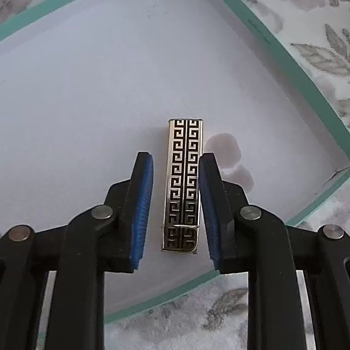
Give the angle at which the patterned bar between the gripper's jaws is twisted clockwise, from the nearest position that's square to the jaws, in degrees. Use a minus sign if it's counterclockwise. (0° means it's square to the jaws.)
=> 4
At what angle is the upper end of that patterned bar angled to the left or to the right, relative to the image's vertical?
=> right by 3 deg
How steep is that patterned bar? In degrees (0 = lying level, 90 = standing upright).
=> 2 deg
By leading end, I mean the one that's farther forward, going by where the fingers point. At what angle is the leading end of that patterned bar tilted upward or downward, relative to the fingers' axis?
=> up by 50 deg
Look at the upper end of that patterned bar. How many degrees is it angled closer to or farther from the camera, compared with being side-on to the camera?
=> farther by 5 deg
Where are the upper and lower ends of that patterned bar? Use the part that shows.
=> (186, 118) and (179, 252)
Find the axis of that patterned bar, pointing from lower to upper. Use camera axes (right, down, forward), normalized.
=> (0.06, -0.99, 0.12)
